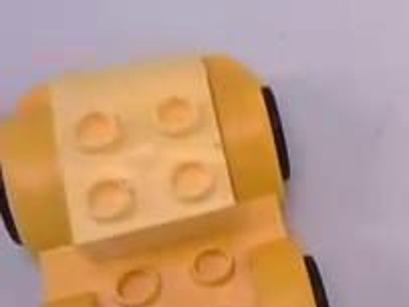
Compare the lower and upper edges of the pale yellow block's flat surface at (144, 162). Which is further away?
upper
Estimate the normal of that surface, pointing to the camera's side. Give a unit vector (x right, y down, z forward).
x=-0.08, y=-0.28, z=-0.96
